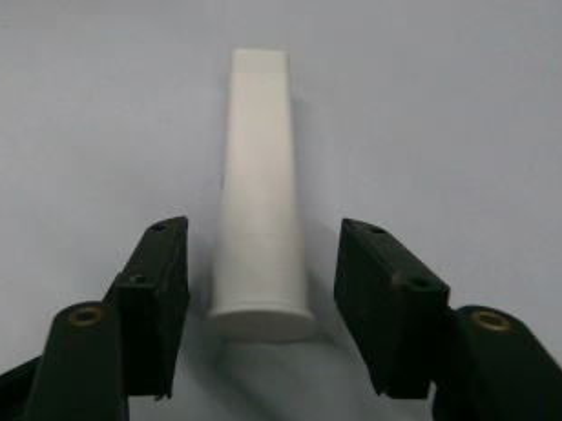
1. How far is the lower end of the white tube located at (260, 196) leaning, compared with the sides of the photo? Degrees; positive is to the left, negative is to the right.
1
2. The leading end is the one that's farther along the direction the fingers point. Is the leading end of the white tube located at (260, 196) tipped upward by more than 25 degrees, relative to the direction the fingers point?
Yes
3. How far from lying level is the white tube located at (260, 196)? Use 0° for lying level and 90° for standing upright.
3 degrees
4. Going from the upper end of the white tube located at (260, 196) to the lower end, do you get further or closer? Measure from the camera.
Closer
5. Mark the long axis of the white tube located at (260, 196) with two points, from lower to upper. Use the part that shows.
(258, 339) and (262, 49)
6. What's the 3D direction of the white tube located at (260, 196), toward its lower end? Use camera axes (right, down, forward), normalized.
[0.01, 0.84, -0.53]
